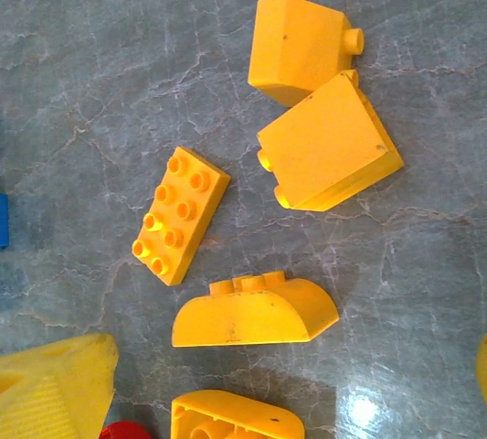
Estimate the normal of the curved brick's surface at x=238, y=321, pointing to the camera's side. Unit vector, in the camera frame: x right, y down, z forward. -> [-0.56, -0.01, -0.83]
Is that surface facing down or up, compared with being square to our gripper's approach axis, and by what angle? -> Up by 27°
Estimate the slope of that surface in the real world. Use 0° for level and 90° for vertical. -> 0°
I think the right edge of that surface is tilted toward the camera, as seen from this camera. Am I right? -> Yes
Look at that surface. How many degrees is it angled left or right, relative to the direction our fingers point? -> Left by 29°
